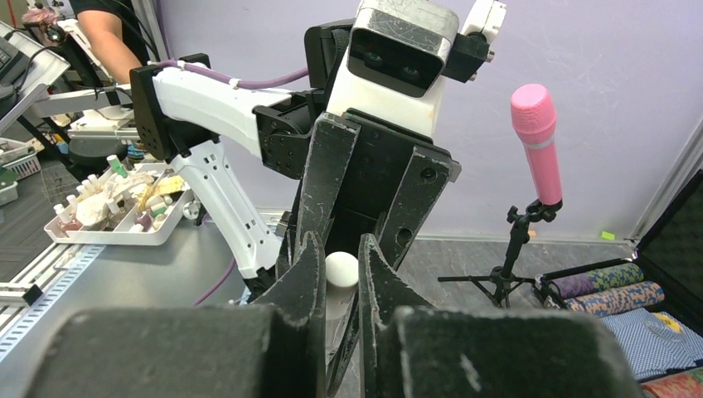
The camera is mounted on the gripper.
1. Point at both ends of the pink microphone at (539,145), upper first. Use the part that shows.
(526,85) and (552,205)
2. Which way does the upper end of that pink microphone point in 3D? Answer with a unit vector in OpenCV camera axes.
(-0.50, -0.50, -0.71)
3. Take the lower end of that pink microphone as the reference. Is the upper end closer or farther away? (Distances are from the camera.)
Closer.
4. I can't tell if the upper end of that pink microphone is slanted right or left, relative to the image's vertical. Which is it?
Left.
